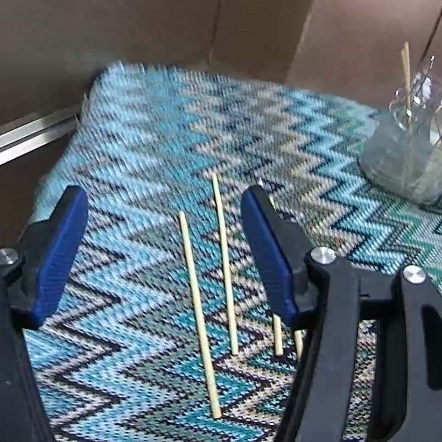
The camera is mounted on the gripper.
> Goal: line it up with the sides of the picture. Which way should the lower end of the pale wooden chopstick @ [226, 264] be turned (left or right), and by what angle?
turn it left by 6 degrees
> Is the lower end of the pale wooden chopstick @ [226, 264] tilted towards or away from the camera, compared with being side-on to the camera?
towards
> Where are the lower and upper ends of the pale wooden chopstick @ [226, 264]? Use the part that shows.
[234, 355] and [215, 173]
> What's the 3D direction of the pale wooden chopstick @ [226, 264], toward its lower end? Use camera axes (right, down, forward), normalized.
(0.11, 0.81, -0.57)
